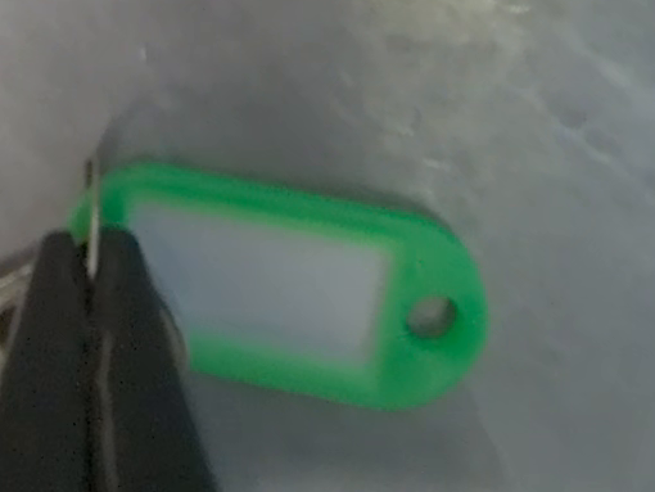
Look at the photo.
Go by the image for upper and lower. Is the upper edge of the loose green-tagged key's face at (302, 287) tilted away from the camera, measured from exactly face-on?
No
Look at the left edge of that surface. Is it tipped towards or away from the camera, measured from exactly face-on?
Towards
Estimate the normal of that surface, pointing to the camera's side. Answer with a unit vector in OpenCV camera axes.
(0.19, 0.51, -0.84)
